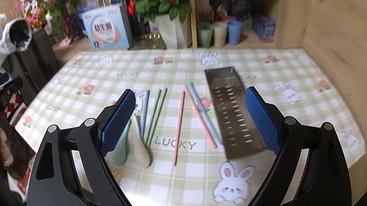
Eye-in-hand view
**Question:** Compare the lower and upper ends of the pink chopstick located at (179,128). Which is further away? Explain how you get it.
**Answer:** Ends: upper (183,90); lower (174,166)
Axis, lower to upper (right, down, forward): (0.09, -0.76, 0.64)
Result: the upper end

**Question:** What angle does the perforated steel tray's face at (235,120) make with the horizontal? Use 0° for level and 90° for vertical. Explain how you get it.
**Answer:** Normal (right, down, forward): (-0.09, -0.65, -0.76)
Up: (-0.09, -0.65, -0.76)
Result: 0°

